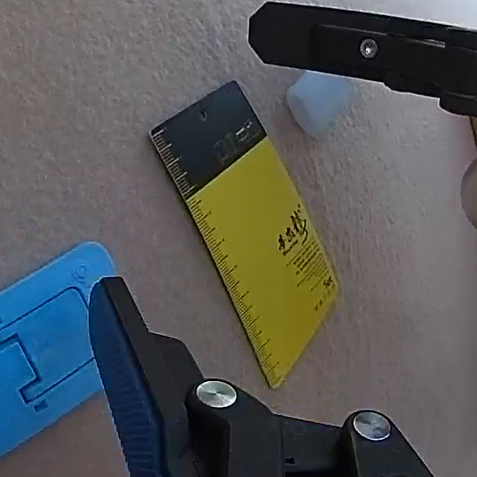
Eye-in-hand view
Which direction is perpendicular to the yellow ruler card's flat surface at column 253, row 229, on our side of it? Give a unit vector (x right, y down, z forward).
x=0.68, y=-0.12, z=-0.72

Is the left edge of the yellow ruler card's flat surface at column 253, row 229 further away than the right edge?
No.

